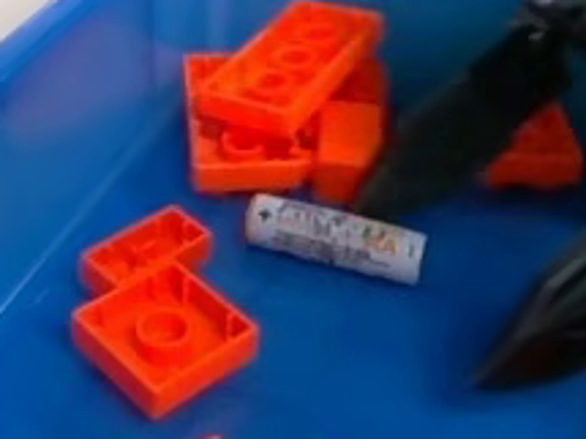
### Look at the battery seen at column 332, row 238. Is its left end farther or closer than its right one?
farther

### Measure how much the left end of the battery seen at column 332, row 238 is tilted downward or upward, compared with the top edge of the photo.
15° upward

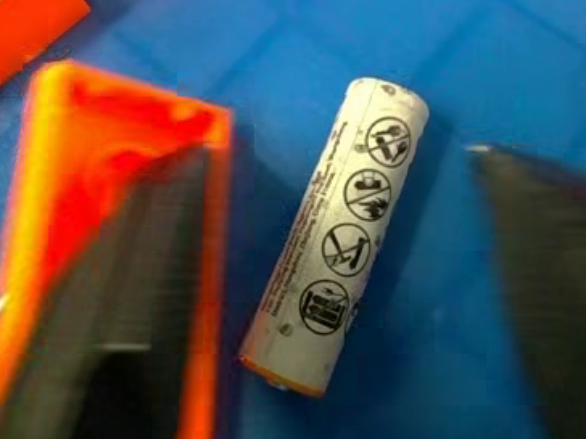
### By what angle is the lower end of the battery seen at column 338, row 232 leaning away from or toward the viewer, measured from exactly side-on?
4° toward the viewer

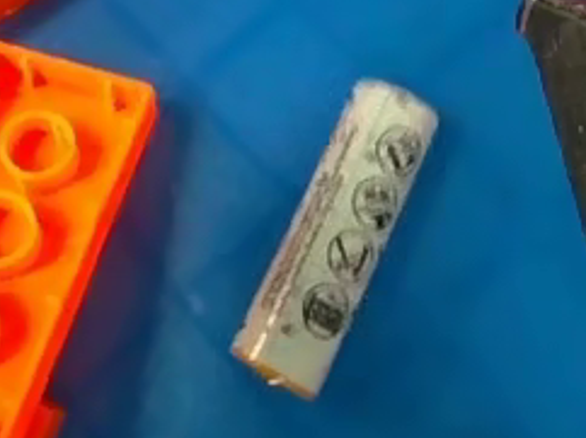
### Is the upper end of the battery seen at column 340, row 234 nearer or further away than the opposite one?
further away

